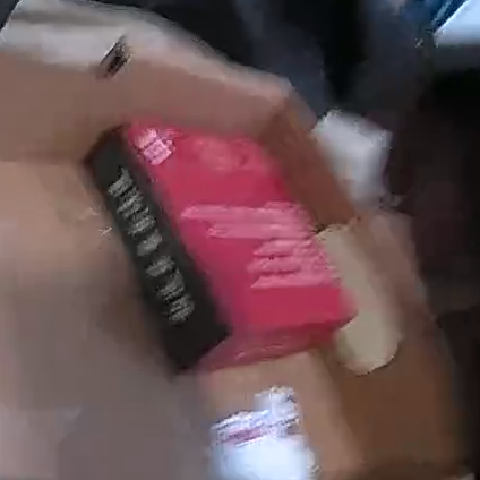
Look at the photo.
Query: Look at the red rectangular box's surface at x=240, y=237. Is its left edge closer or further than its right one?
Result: Closer.
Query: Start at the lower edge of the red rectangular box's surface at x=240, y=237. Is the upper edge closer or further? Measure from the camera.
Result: Further.
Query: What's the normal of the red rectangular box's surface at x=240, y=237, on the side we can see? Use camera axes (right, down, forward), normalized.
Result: x=0.65, y=-0.57, z=-0.50
